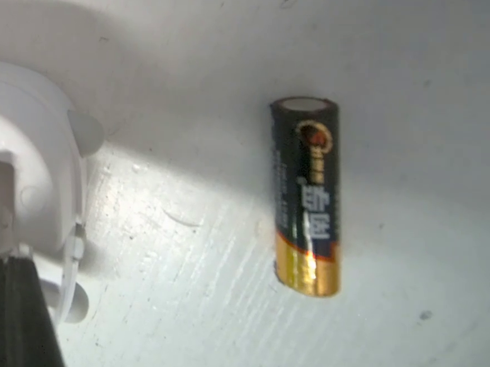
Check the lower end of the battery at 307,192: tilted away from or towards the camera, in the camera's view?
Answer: Away from the camera.
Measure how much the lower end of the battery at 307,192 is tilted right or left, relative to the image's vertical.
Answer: 1 deg left.
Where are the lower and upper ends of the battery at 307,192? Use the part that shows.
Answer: 305,294 and 309,97
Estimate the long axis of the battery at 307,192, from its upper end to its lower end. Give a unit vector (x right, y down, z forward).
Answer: [-0.07, 0.92, 0.39]
